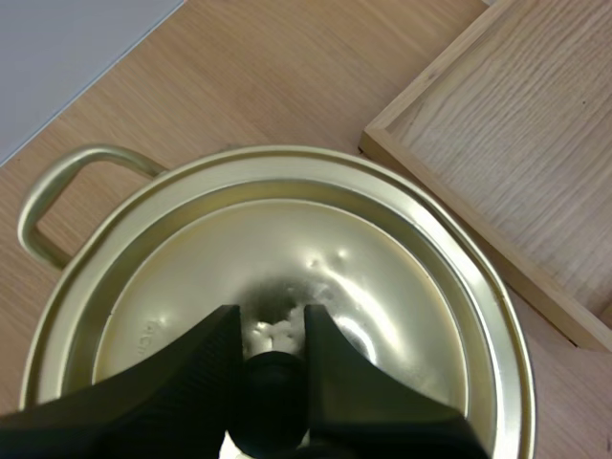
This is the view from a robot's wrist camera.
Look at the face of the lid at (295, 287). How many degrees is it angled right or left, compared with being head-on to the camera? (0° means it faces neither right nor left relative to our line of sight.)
4 deg left
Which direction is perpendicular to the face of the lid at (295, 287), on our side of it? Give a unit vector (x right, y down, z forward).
(-0.04, -0.15, -0.99)
